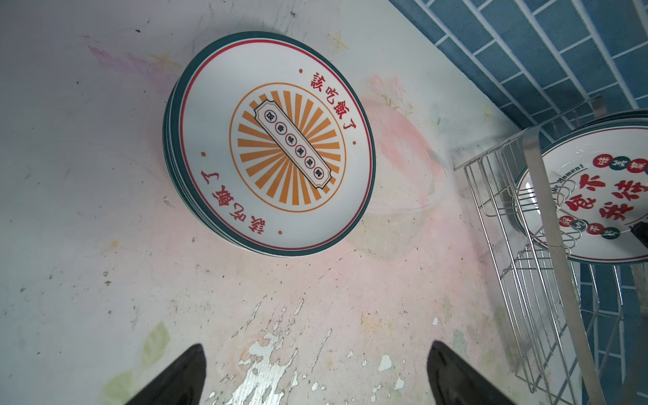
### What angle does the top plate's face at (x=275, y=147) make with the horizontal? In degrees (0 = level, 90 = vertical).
1°

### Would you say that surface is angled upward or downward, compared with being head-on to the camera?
Up

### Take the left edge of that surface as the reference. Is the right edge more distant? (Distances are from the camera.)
Yes

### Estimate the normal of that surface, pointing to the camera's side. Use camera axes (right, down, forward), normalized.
x=0.48, y=-0.13, z=-0.86

